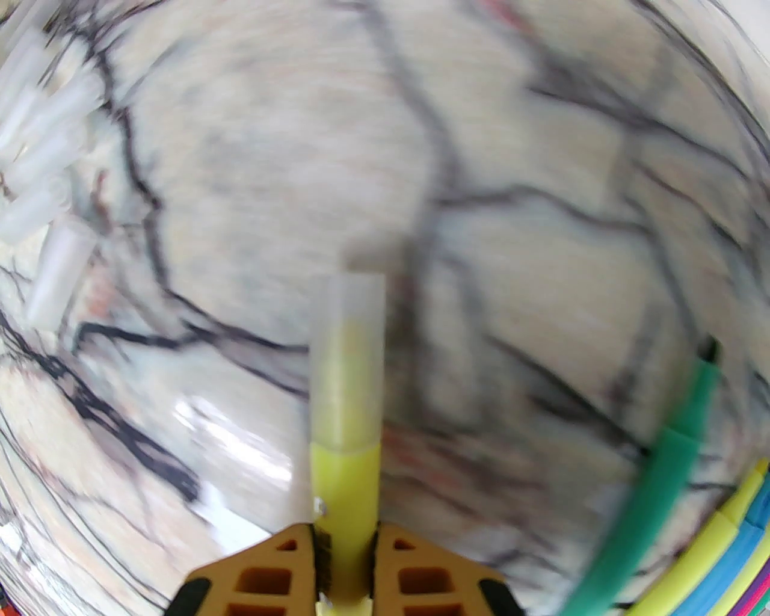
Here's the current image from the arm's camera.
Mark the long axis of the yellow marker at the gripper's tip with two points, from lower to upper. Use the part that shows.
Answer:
347,615 and 348,274
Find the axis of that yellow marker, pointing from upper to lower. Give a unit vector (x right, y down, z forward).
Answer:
[0.00, 1.00, -0.03]
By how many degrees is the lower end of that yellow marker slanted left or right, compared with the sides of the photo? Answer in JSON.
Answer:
{"direction": "none", "degrees": 0}
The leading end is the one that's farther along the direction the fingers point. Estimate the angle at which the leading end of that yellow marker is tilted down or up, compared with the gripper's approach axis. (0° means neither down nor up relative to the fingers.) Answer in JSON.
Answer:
{"direction": "up", "degrees": 61}
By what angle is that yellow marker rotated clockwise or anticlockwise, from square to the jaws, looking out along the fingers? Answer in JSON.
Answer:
{"direction": "clockwise", "degrees": 1}
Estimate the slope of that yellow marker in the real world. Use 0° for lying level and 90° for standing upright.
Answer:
5 degrees
